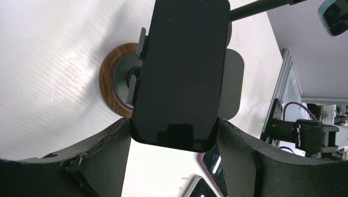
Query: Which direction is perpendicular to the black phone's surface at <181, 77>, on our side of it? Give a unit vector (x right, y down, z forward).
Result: [-0.07, -0.21, -0.98]
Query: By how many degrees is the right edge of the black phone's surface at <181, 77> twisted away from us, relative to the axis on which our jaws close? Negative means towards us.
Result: -3
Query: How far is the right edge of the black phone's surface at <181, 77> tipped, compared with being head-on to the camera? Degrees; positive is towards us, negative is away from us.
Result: 2
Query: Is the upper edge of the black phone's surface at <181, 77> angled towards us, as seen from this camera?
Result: no
